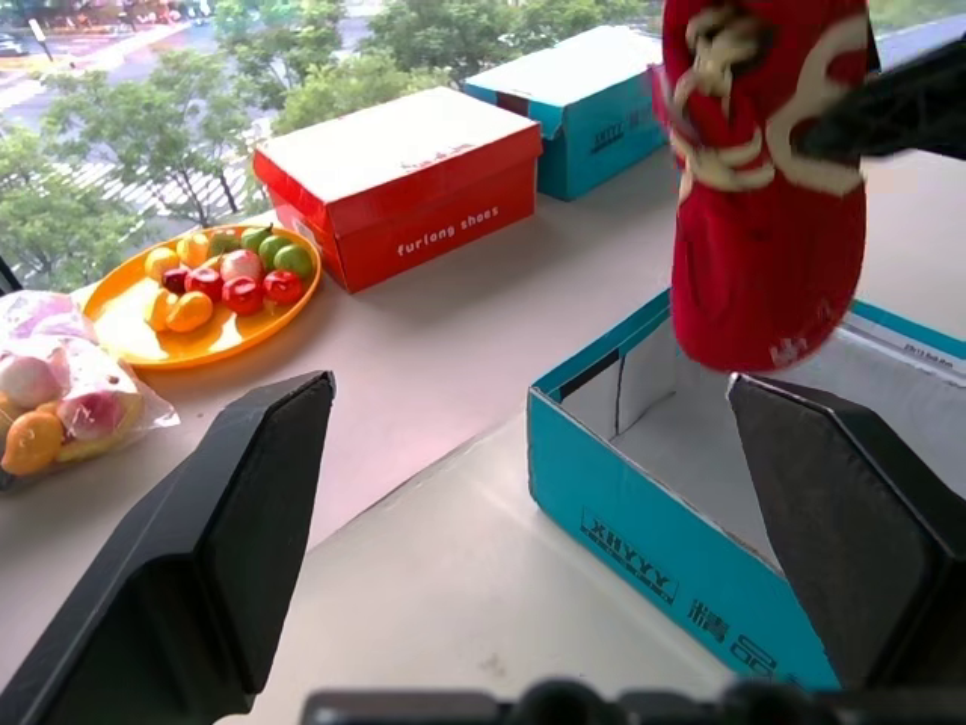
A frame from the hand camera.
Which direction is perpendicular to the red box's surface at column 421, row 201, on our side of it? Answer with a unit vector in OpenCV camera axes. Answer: (0.57, 0.55, -0.61)
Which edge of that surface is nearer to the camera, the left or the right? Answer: left
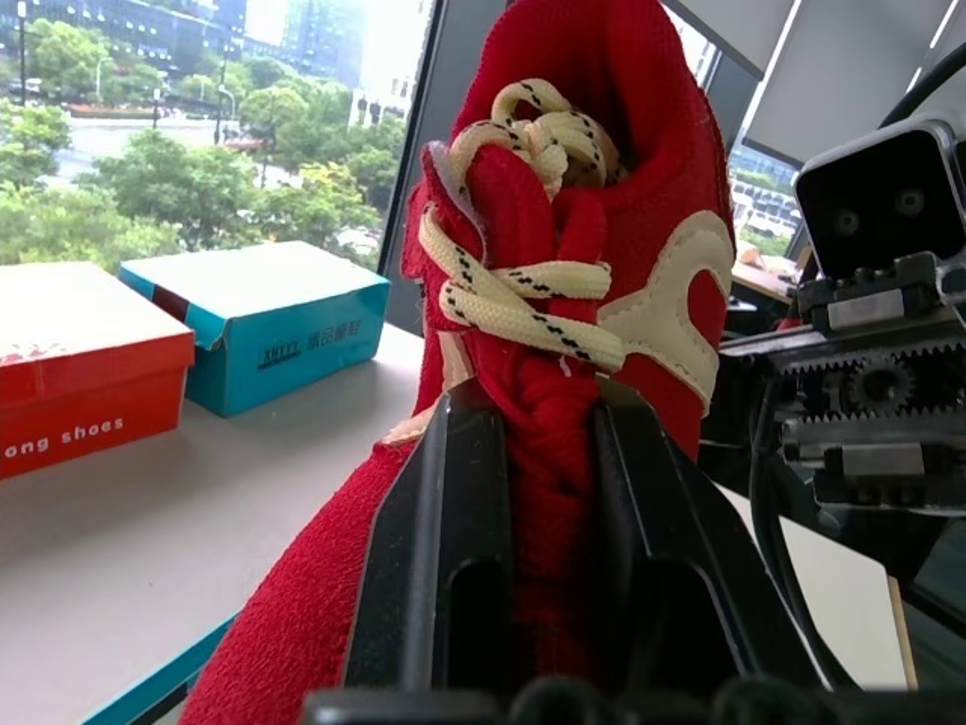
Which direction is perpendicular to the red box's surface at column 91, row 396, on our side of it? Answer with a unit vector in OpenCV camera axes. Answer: (0.81, 0.42, -0.40)
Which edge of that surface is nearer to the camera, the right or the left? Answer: left
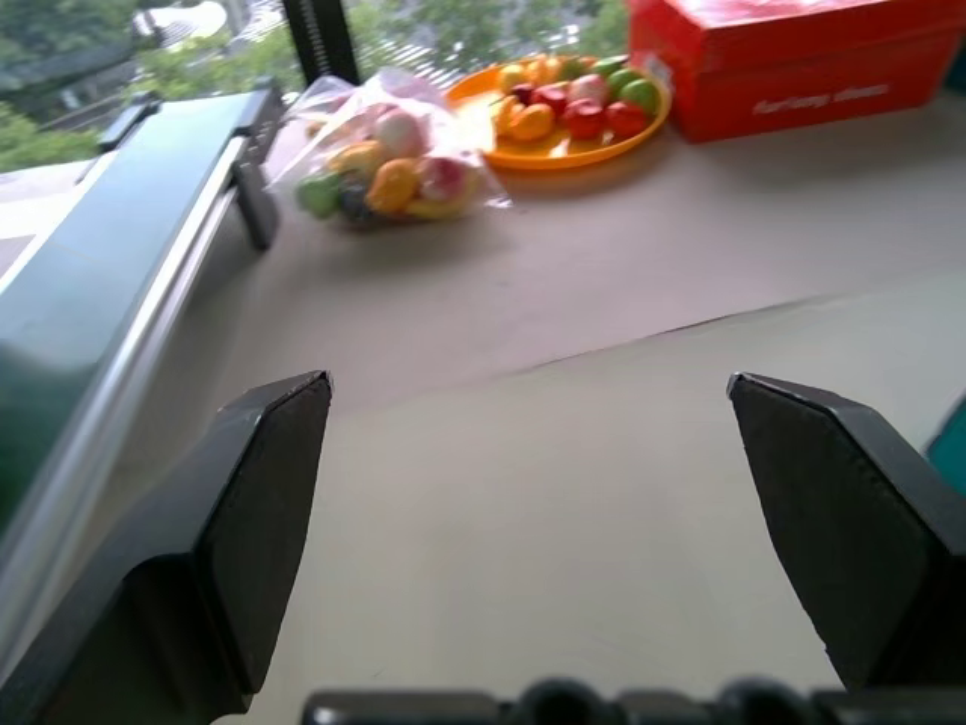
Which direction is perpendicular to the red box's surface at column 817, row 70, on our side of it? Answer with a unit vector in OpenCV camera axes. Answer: (0.11, 0.71, -0.70)
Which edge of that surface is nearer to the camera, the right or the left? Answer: left
